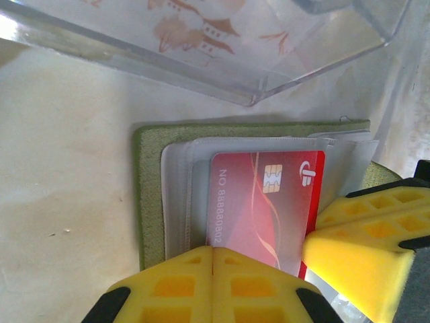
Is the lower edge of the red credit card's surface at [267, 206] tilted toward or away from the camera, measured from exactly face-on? Away from the camera.
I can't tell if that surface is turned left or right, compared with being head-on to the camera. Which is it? Right.
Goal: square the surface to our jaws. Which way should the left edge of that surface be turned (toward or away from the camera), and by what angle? Turn it 30° away from the camera.
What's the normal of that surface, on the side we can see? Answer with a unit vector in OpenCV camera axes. (0.50, 0.21, -0.84)
